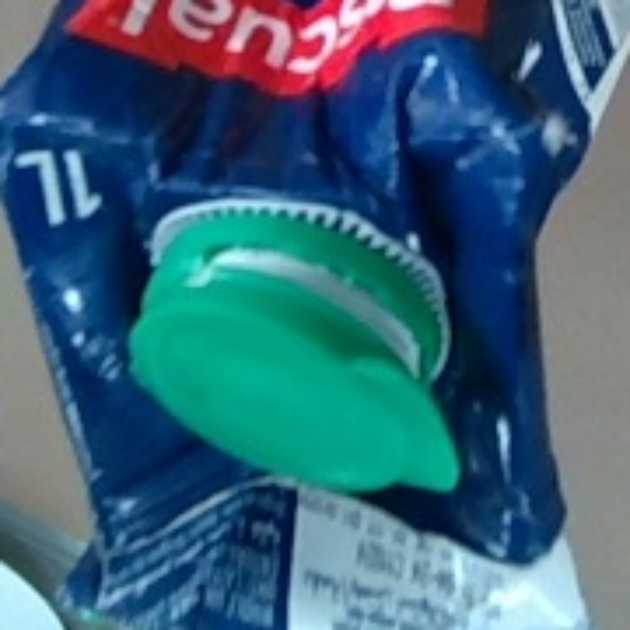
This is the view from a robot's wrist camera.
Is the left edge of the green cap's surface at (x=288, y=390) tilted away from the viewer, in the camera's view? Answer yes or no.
Yes
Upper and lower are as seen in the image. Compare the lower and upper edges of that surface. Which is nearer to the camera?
The upper edge
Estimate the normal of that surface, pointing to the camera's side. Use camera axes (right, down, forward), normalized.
(-0.38, 0.76, -0.52)
